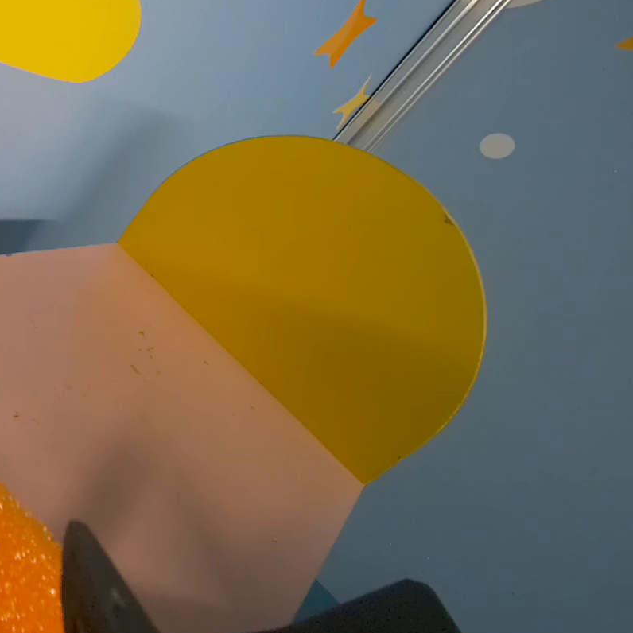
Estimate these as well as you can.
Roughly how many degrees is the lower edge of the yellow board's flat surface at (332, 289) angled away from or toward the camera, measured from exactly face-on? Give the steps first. Normal (right, down, forward): [-0.19, 0.16, -0.97]
Result: 7° away
